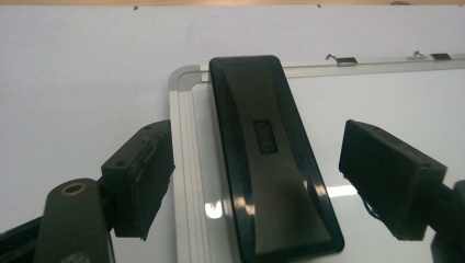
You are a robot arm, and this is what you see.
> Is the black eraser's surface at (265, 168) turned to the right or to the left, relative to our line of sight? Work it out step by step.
Normal (right, down, forward): [0.10, -0.50, -0.86]
Result: Right
